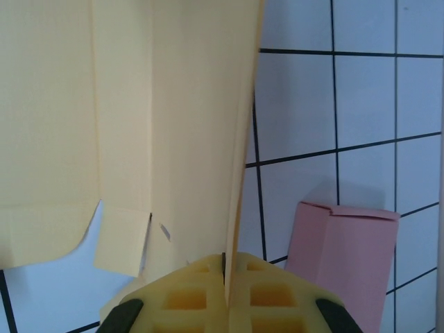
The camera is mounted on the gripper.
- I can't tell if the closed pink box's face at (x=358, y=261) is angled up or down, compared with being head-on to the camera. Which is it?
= Down
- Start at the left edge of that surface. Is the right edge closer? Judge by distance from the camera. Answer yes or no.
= No
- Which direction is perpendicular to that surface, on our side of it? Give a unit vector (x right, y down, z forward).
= [0.42, 0.08, -0.91]
